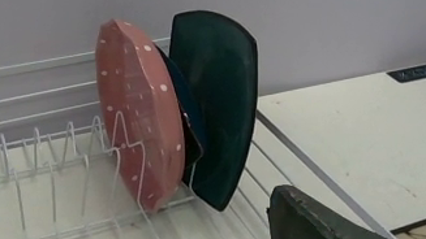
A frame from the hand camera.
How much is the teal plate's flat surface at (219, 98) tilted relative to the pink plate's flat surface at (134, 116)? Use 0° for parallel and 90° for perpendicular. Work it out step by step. Normal (right, down, forward): x=-0.89, y=0.02, z=-0.46
Other normal: x=-0.88, y=0.20, z=-0.43
Result: 11 degrees
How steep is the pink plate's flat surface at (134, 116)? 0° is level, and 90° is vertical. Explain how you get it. Normal (right, down, forward): x=-0.88, y=0.20, z=-0.43
Up: x=0.10, y=-0.81, z=-0.58
Result: 90 degrees
